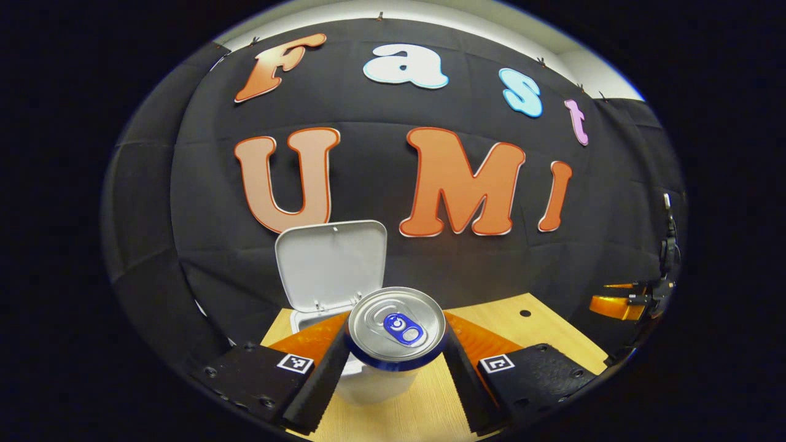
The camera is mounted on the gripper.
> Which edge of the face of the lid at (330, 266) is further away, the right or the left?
The right edge.
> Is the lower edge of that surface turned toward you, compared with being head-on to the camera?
No.
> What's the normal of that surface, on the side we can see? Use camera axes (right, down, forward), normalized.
(0.56, 0.27, -0.78)
